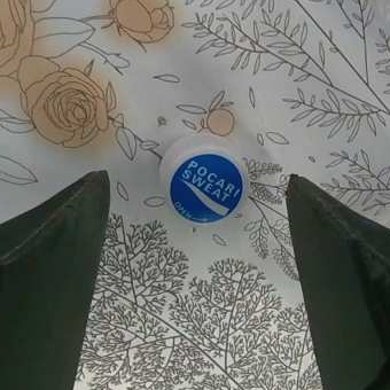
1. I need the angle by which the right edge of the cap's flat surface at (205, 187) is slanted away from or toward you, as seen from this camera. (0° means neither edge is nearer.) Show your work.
Normal (right, down, forward): [0.10, 0.35, -0.93]
Result: 8 degrees away
